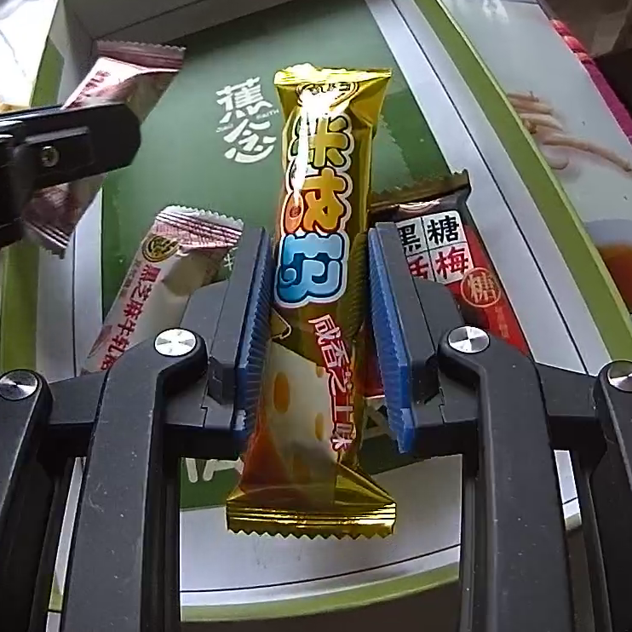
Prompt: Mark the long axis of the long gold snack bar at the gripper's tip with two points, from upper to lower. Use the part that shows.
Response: [334, 65] and [299, 537]

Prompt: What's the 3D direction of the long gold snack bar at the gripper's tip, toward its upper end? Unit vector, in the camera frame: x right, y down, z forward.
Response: x=0.07, y=-0.97, z=0.23

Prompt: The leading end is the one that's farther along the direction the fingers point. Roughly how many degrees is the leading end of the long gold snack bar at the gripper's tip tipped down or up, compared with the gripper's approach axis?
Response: up by 39 deg

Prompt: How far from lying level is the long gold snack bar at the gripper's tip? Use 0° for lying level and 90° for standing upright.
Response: 2 deg

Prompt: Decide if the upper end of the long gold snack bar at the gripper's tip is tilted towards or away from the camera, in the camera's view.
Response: away from the camera

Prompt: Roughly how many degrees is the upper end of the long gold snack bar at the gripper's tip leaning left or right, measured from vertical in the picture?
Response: right by 4 deg

